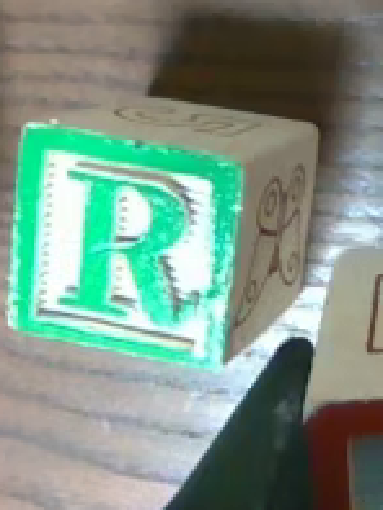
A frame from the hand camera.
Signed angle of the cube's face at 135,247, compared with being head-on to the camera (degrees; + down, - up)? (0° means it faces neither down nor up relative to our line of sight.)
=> 18
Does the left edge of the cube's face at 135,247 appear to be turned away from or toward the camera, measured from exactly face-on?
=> Away
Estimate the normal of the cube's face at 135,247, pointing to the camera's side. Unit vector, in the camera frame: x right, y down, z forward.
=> [-0.40, 0.28, -0.87]
